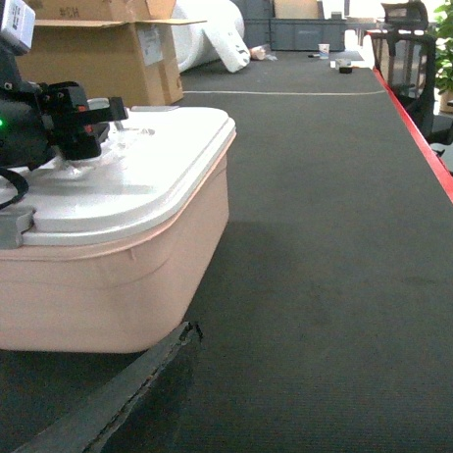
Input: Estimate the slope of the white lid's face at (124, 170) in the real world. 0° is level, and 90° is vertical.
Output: 1°
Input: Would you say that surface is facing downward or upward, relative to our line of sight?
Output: up
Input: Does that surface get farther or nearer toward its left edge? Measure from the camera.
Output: farther
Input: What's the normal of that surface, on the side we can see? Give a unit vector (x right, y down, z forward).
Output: [-0.10, -0.87, -0.48]
